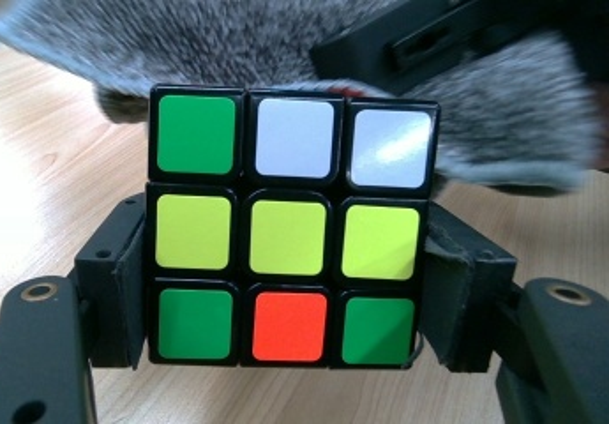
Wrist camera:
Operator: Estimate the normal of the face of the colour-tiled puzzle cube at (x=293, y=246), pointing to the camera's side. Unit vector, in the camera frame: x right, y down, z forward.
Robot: (0.15, 0.12, -0.98)
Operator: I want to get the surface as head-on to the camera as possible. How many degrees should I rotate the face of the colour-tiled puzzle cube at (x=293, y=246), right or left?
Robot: Turn it 7° left.
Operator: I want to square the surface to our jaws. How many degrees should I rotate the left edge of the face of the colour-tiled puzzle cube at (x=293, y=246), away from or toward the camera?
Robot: Turn it 2° toward the camera.
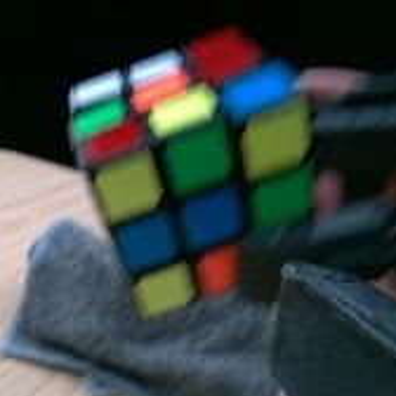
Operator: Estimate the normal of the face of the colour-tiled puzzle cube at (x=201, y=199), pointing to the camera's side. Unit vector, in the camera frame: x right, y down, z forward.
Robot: (0.24, 0.41, -0.88)
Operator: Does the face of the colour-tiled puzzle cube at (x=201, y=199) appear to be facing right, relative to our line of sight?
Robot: Yes.
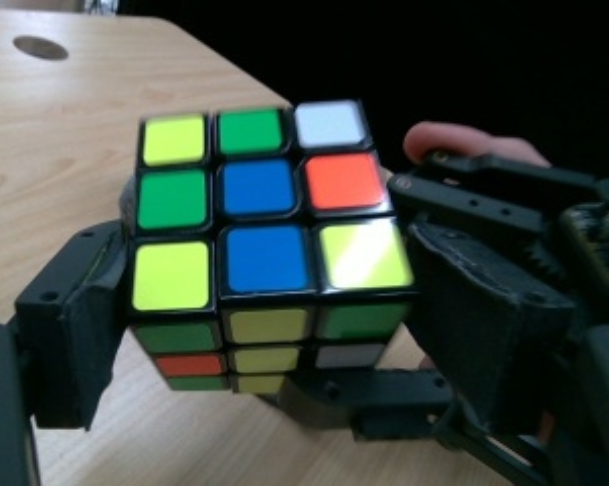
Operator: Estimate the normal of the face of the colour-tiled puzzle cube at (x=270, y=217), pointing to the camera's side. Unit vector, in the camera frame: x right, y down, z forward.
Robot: (0.06, -0.50, -0.86)
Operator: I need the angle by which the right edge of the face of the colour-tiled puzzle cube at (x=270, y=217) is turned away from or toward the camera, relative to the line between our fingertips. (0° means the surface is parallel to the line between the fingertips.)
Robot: 6° toward.
